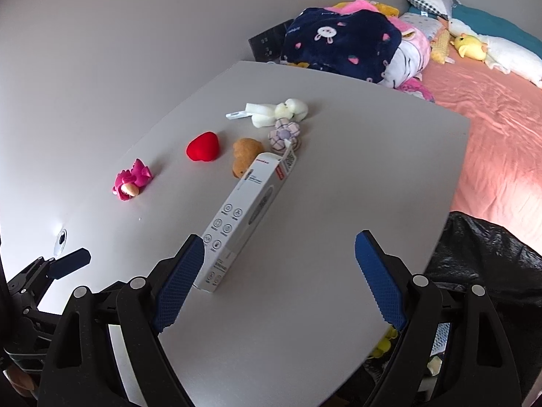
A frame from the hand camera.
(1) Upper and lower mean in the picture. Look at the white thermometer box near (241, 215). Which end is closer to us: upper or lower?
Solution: the lower end
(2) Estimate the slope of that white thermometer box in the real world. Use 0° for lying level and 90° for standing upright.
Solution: 0 deg
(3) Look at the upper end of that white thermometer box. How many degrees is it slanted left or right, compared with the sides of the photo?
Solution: right by 32 deg
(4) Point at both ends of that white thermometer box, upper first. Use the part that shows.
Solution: (286, 143) and (197, 287)
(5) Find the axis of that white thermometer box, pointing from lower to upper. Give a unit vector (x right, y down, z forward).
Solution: (0.47, -0.82, 0.33)
